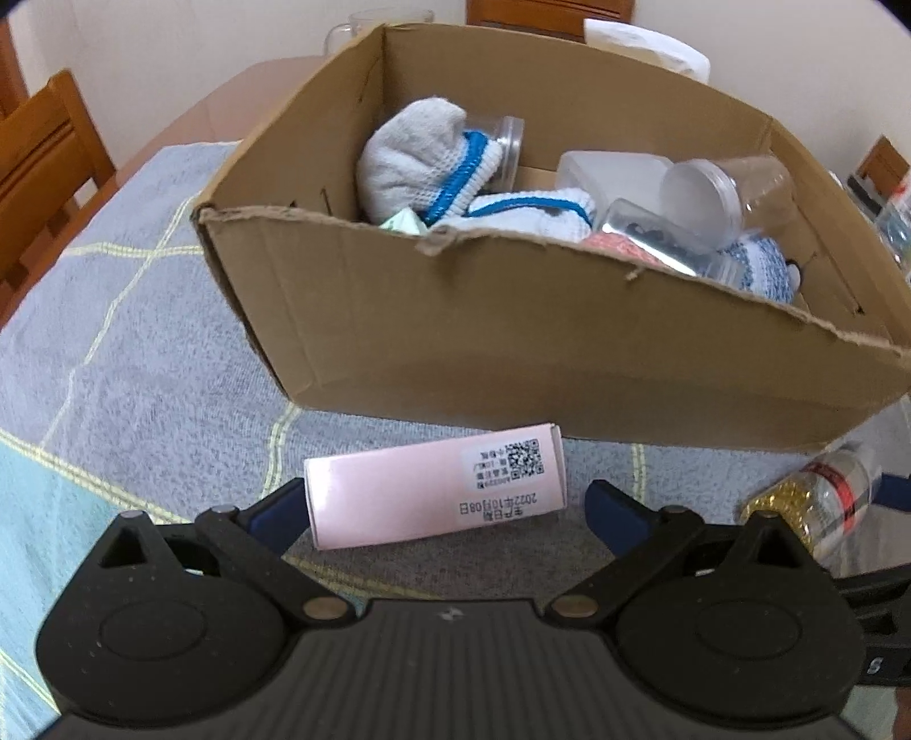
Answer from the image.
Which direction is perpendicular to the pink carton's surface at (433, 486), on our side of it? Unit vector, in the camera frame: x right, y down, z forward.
(0.07, -0.20, -0.98)
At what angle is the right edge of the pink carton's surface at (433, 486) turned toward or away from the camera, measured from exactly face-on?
1 degree away
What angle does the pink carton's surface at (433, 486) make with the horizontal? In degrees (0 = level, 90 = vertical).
21 degrees
